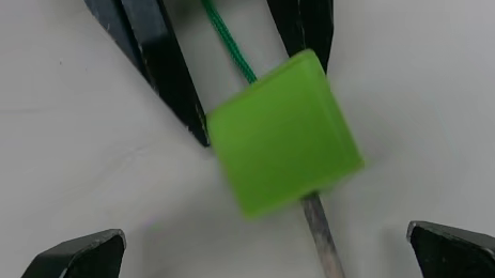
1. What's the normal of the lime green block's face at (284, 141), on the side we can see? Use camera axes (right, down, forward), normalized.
x=-0.45, y=0.04, z=-0.89
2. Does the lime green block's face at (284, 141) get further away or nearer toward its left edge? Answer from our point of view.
Further away
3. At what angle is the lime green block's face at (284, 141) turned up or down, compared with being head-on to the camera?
Down by 3 degrees
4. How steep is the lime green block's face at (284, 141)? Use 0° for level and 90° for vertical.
35 degrees
